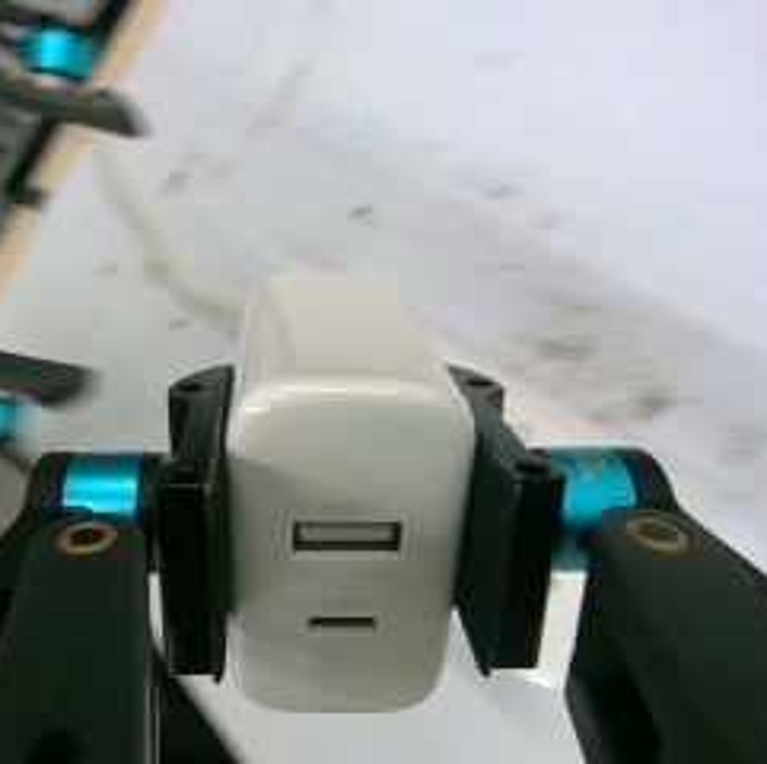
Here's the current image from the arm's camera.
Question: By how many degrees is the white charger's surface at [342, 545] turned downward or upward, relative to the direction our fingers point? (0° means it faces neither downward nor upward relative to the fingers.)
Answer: downward by 2 deg

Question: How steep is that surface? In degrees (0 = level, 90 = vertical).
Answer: 53 deg

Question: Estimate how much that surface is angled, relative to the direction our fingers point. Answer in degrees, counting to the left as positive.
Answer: 0

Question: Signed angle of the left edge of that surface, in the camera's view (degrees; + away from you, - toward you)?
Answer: -8

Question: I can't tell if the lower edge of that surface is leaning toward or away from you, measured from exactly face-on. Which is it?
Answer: away from me

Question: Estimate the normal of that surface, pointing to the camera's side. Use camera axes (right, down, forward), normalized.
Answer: [0.17, 0.34, -0.92]

